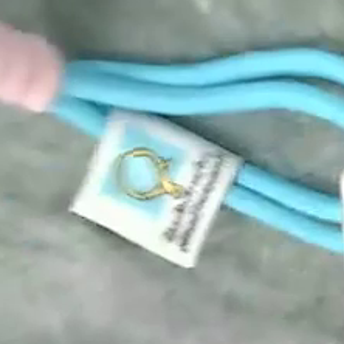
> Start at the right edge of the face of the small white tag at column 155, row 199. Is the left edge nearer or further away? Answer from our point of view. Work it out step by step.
Normal (right, down, forward): x=-0.39, y=0.22, z=-0.89
Result: Further away
